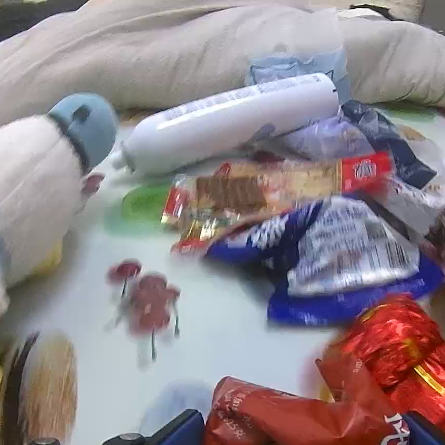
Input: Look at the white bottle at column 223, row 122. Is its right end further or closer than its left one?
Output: further
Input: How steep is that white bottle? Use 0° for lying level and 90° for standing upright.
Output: 9°
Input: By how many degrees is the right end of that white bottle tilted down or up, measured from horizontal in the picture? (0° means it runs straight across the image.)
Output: up by 18°
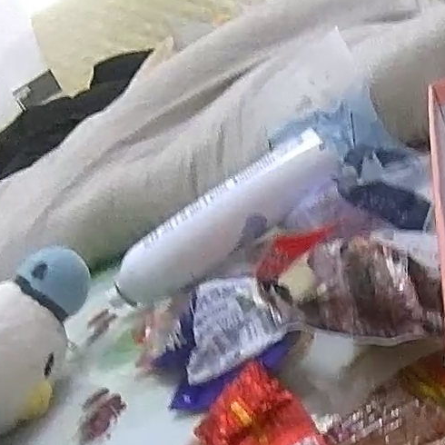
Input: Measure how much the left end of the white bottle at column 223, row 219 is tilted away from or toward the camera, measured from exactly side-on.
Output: away from the camera by 6°
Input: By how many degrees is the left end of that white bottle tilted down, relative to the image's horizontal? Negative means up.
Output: 36
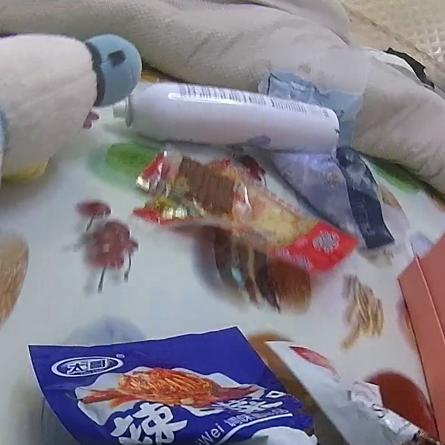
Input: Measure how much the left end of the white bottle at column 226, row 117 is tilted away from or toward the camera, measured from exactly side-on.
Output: toward the camera by 19°
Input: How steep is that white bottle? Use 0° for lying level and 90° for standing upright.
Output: 9°
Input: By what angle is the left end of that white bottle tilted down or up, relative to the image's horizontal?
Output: up by 6°
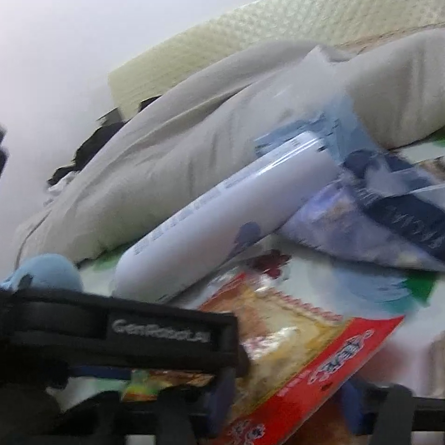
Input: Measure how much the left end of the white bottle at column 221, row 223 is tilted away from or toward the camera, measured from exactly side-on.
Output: away from the camera by 8°
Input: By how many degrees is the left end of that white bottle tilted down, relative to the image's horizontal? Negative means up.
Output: 34
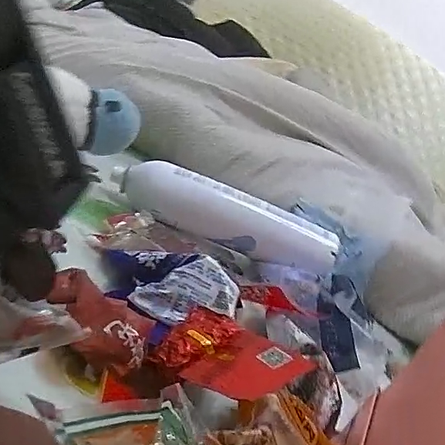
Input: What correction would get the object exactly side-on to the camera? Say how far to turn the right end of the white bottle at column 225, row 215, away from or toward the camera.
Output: turn it toward the camera by 3°
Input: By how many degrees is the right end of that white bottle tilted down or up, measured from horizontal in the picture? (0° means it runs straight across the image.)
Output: down by 21°
